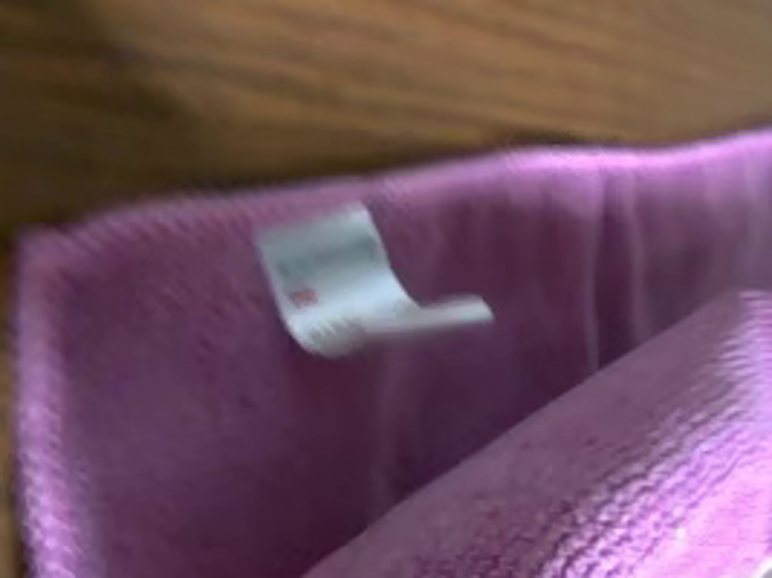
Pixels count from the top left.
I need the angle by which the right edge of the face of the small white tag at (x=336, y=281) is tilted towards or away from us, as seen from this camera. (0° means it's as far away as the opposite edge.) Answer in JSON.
{"direction": "away", "degrees": 42}
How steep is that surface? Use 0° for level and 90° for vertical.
4 degrees
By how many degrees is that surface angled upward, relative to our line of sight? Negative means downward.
0
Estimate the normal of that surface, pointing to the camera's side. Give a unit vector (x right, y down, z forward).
(0.71, 0.01, -0.71)
